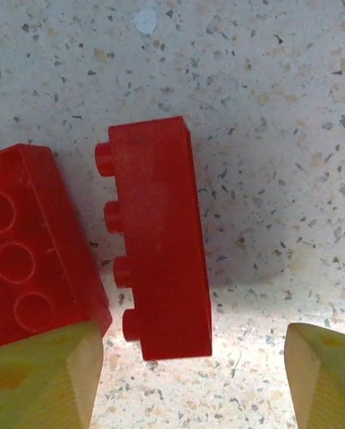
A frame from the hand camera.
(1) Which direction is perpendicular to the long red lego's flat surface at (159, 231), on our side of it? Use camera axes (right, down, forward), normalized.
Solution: (-0.11, 0.13, -0.99)
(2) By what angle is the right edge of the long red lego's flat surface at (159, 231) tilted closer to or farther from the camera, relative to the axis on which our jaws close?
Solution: closer by 3°
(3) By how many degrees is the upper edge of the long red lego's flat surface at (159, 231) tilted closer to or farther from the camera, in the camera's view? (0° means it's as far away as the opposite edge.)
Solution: closer by 11°
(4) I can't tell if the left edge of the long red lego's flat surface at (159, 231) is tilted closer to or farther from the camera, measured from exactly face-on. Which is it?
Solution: farther
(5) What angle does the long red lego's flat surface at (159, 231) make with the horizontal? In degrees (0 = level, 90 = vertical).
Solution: 0°
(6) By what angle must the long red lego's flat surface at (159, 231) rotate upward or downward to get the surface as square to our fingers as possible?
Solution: turn it down by 19°
